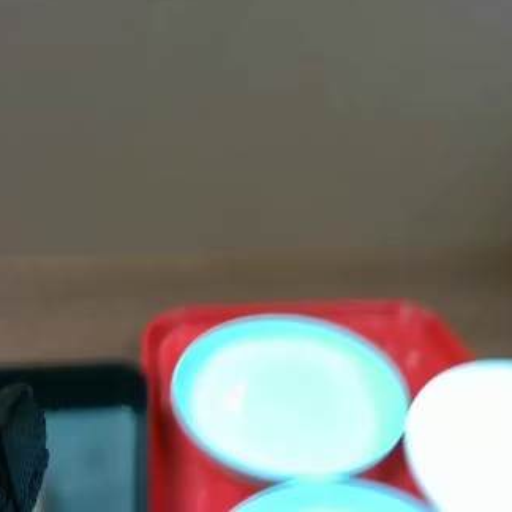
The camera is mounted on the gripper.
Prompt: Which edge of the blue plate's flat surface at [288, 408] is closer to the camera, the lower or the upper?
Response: lower

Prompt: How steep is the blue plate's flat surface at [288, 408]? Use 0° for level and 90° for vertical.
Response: 1 deg

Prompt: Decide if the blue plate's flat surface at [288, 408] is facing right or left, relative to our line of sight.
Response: right

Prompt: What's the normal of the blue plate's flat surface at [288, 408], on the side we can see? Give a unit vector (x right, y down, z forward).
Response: x=0.09, y=-0.89, z=-0.45

